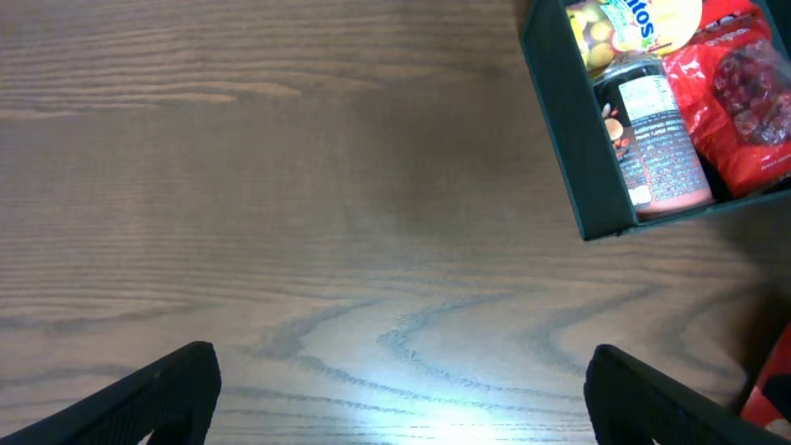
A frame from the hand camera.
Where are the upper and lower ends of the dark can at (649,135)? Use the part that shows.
(625,57) and (672,212)

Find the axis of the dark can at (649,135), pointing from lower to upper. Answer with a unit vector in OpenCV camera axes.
[-0.21, -0.97, 0.12]

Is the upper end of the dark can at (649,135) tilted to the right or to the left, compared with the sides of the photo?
Left

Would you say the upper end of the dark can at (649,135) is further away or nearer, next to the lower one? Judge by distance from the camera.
Further away

